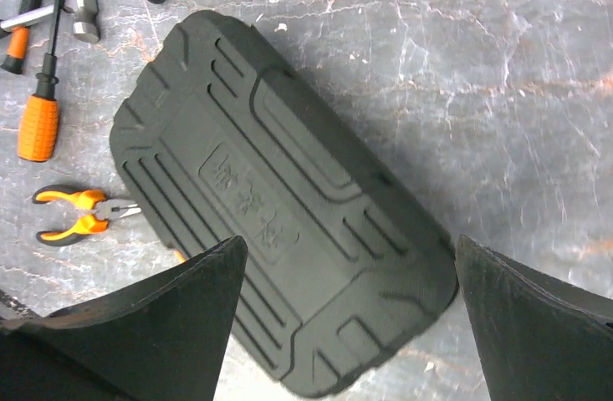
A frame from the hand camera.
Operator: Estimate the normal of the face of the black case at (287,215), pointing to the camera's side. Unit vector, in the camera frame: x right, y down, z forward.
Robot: [-0.43, 0.05, -0.90]
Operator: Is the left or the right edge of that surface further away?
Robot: Left.
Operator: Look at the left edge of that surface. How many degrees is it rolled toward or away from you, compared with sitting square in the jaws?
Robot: 18 deg away.
